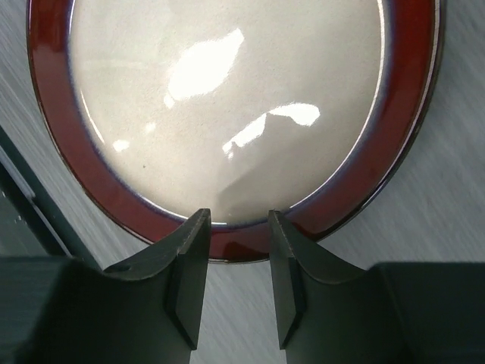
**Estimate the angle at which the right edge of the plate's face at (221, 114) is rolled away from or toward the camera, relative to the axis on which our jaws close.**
Toward by 18°.

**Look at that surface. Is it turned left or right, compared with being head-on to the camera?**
Left.

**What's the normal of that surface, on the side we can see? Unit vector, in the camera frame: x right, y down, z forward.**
(-0.31, 0.23, -0.92)

